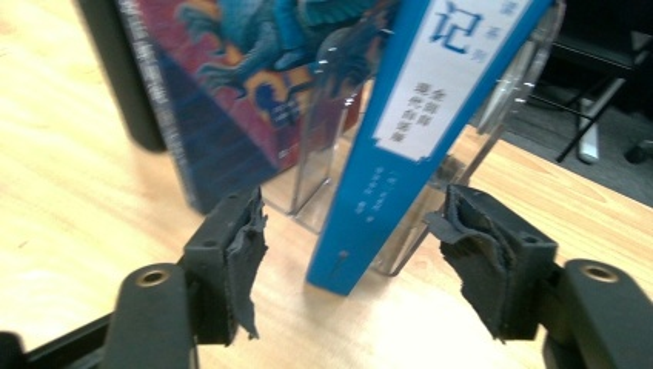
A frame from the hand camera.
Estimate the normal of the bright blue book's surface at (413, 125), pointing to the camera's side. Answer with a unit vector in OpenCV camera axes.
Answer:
(-0.29, 0.69, -0.66)
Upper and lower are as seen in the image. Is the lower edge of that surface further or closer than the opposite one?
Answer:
Further
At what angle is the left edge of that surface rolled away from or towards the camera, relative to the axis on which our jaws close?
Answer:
17° away from the camera
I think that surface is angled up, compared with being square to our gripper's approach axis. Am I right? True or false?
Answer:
False
